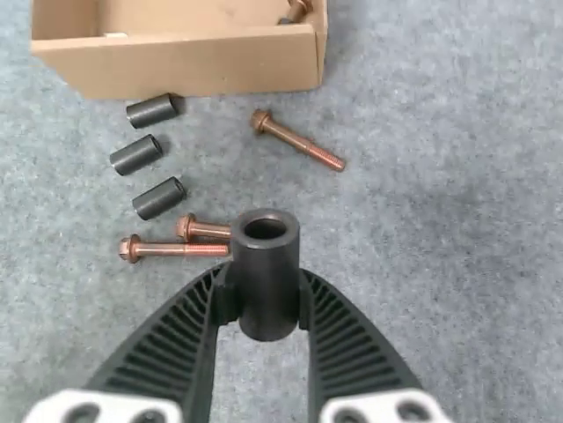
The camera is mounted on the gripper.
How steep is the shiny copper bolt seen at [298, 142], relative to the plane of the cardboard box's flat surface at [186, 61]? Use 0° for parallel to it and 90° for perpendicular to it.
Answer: 30°
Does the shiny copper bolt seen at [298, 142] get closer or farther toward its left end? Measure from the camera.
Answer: Farther
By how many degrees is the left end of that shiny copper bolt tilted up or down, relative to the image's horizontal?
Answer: Up by 29°
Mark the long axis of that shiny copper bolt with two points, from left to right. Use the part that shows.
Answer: [252, 116] and [344, 168]
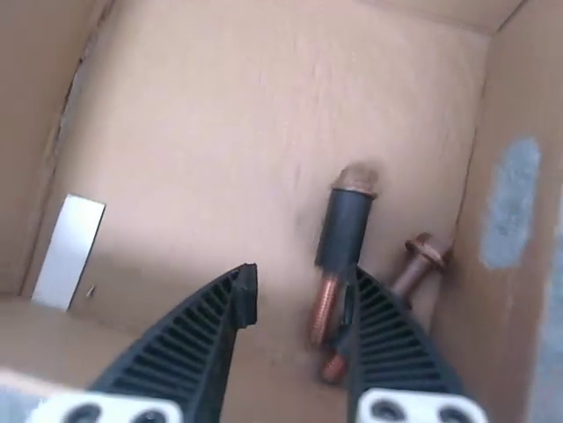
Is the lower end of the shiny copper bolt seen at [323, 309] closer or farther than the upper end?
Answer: Farther
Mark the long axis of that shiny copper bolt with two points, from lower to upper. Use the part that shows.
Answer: [314, 346] and [331, 274]
